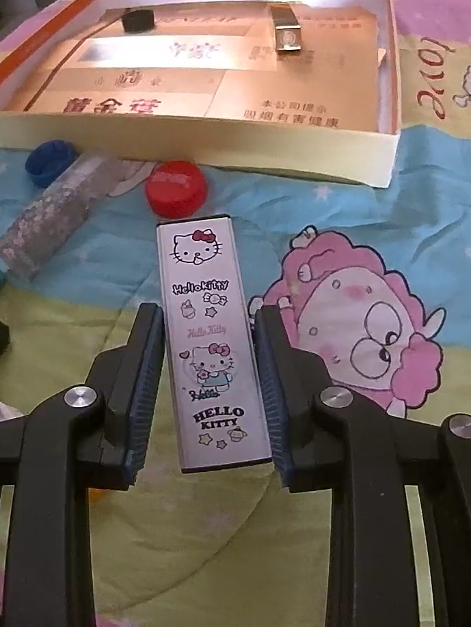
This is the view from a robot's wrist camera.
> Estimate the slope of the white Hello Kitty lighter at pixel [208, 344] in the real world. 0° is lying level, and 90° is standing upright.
8 deg
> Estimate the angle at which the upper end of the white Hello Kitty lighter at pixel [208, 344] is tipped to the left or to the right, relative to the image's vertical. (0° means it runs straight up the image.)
7 deg left
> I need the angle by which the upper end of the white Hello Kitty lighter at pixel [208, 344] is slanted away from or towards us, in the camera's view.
17 deg away
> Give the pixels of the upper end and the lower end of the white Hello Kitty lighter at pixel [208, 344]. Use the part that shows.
[193, 219] and [225, 467]
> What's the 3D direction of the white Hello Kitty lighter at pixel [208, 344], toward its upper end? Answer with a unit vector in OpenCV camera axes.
(-0.15, -0.93, 0.33)
